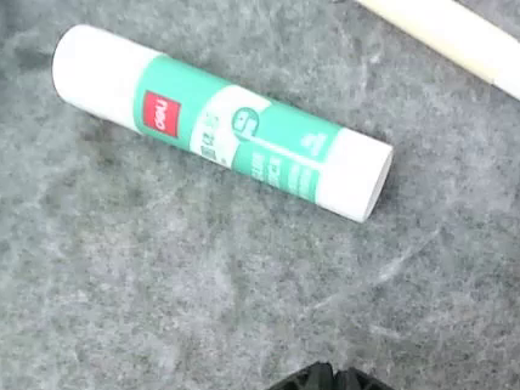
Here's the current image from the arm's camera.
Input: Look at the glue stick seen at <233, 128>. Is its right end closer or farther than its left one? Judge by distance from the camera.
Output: Closer.
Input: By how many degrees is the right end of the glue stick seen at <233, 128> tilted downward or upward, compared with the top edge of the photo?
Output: 22° downward.
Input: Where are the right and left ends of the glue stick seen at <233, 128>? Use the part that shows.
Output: <381, 189> and <54, 54>
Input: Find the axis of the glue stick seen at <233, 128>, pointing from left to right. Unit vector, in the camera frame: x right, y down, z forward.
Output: (0.88, 0.36, -0.30)
